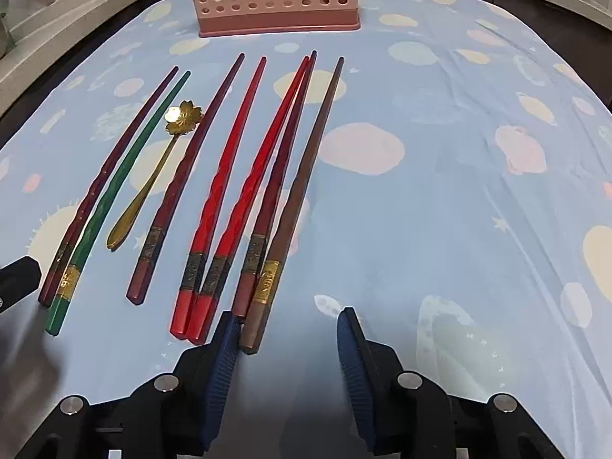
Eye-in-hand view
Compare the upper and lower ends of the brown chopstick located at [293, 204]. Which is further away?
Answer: Upper.
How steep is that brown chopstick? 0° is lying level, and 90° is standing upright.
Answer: 1°.
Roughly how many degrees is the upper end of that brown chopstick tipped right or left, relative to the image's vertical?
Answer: Right by 18°.
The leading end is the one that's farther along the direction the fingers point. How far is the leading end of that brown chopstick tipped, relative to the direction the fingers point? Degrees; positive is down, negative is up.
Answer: -43
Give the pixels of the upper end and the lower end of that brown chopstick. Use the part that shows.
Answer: [342, 57] and [245, 353]
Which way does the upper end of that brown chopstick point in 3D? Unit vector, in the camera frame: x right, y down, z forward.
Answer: (0.22, -0.80, 0.56)
